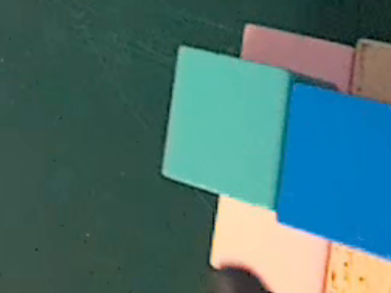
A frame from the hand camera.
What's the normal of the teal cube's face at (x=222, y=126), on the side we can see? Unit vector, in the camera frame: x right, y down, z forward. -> [-0.51, -0.10, -0.85]
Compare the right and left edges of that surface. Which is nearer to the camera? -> right
